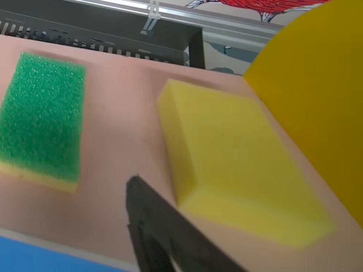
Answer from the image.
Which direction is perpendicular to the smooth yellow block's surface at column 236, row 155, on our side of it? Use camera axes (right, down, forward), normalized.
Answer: x=0.43, y=-0.62, z=-0.66
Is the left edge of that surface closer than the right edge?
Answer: Yes
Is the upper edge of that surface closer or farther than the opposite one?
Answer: Farther
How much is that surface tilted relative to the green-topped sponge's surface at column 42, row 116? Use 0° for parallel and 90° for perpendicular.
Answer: 1 degree
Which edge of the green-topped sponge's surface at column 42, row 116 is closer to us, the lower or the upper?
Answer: Lower
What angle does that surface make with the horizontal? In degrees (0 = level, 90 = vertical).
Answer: 1 degree
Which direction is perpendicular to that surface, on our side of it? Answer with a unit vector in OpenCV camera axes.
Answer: x=0.43, y=-0.61, z=-0.67
